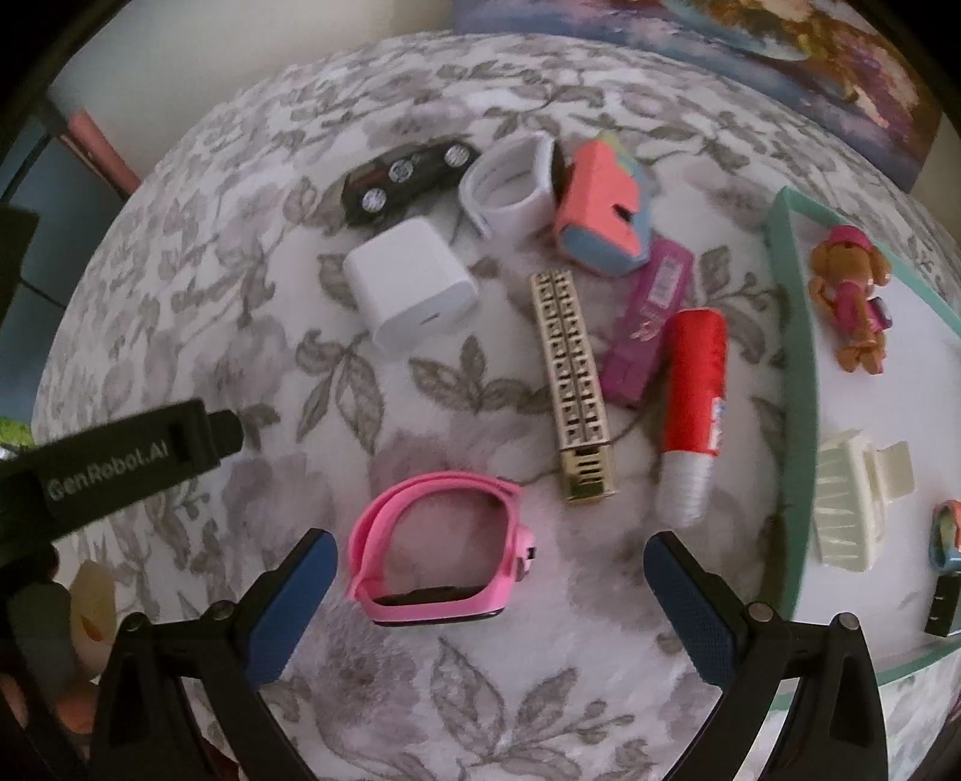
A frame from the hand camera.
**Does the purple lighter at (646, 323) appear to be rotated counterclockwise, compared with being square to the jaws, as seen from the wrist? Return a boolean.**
False

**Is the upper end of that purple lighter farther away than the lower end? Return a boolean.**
True

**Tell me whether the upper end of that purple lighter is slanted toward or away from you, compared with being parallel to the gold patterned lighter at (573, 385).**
Away from me.

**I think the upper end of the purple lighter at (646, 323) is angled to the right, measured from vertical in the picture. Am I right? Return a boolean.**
True

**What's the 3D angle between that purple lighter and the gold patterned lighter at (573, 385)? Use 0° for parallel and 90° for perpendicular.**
35 degrees.

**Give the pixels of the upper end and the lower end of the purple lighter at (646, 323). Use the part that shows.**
(676, 242) and (612, 403)

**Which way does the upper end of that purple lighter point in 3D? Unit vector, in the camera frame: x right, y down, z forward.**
x=0.48, y=-0.85, z=0.20

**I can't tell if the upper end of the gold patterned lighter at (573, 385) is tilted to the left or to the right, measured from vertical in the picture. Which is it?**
To the left.

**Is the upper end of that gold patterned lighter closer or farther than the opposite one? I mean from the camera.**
Farther.

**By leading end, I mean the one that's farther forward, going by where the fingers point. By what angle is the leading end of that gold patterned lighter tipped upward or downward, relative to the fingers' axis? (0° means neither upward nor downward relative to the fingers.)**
Upward by 61 degrees.

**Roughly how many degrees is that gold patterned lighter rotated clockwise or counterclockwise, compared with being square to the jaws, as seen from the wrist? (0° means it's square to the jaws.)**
Counterclockwise by 7 degrees.

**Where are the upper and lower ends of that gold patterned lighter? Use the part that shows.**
(548, 271) and (592, 500)

